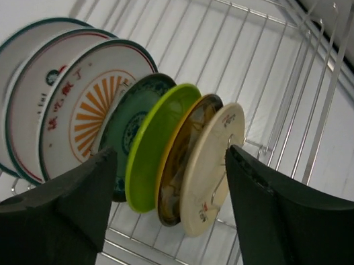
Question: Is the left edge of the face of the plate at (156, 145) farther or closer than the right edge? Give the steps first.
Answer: Normal (right, down, forward): [0.84, 0.29, -0.46]
Result: closer

